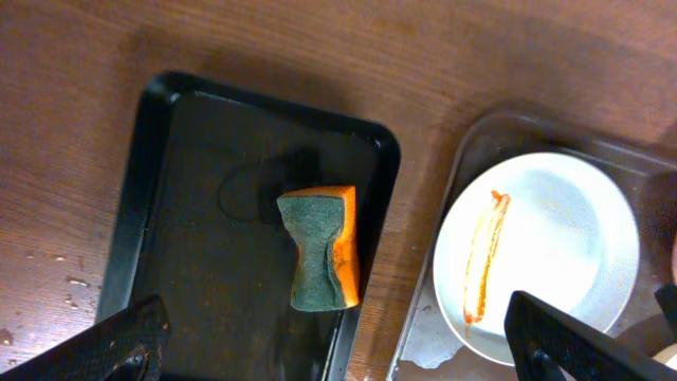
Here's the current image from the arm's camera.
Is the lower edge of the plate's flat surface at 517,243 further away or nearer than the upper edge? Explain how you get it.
Normal (right, down, forward): x=0.09, y=0.10, z=-0.99
Result: further away

